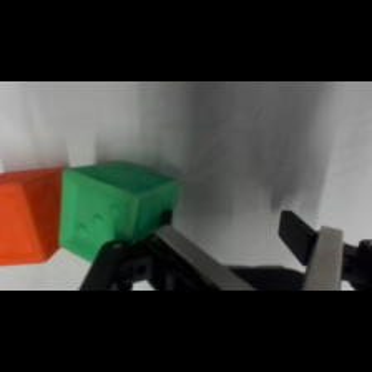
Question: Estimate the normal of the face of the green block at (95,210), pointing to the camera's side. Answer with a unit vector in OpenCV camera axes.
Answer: [-0.31, 0.13, -0.94]

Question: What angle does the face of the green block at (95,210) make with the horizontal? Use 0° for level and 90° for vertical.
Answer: 19°

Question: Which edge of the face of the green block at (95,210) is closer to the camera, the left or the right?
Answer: Right

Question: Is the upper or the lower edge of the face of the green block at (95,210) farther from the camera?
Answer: Lower

